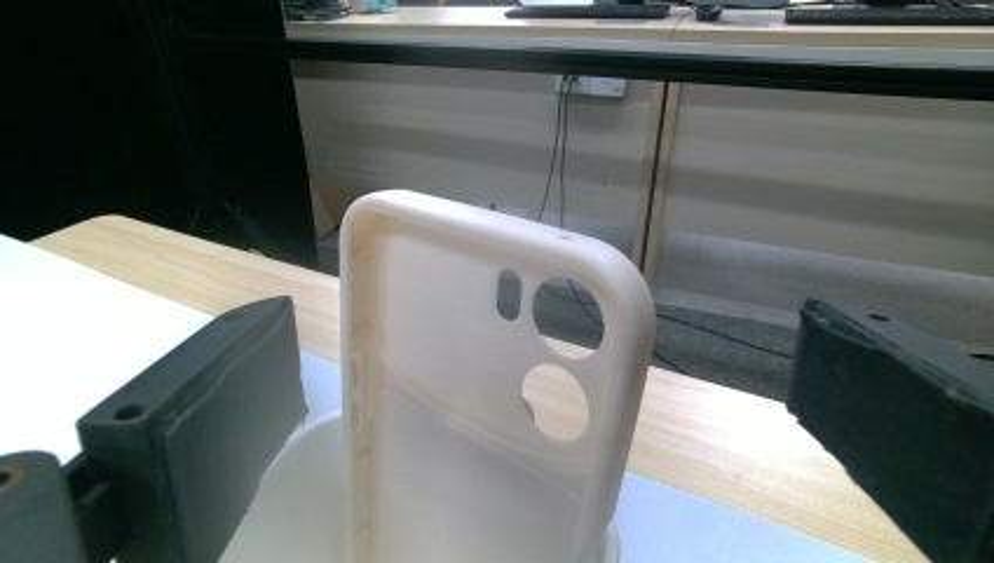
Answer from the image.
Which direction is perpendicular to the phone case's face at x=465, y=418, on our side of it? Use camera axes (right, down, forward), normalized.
x=-0.52, y=0.25, z=-0.82

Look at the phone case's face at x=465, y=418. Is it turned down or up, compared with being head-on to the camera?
down

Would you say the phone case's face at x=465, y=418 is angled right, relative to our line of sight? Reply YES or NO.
NO

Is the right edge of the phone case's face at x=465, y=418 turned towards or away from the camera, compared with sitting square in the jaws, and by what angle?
towards by 32 deg

